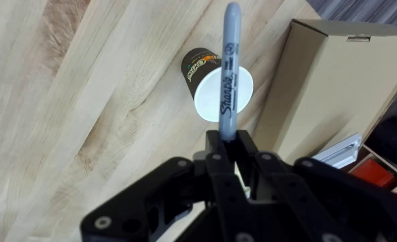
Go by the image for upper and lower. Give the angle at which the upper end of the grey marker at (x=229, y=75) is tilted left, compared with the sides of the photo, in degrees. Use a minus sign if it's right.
-2
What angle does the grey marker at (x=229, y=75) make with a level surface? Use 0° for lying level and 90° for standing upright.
27°
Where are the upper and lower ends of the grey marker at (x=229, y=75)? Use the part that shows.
(x=232, y=2) and (x=227, y=141)
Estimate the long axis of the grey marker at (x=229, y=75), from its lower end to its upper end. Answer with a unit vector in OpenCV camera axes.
(0.02, -0.98, -0.18)
